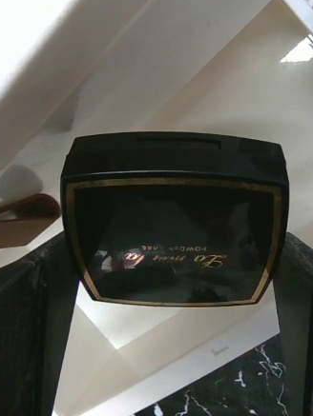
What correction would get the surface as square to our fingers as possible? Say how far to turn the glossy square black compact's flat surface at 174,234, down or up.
Turn it down by 17 degrees
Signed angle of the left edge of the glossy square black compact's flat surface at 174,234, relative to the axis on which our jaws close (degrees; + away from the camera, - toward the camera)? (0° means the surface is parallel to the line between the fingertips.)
-1
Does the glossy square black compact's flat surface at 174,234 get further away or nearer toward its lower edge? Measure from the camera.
Further away
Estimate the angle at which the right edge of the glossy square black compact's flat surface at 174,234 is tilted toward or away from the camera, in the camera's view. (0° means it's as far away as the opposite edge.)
Toward the camera by 1 degree
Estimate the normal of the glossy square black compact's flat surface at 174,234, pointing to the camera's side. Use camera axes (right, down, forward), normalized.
x=-0.05, y=0.58, z=-0.81
